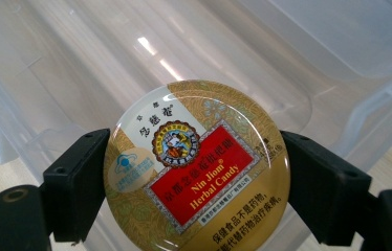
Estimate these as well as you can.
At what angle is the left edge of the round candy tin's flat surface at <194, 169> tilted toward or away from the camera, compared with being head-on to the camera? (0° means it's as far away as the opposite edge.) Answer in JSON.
{"direction": "toward", "degrees": 5}
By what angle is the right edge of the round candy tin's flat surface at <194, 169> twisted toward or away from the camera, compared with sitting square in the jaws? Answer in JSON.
{"direction": "toward", "degrees": 2}
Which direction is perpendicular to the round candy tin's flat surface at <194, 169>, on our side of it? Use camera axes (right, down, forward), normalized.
x=0.09, y=-0.22, z=-0.97
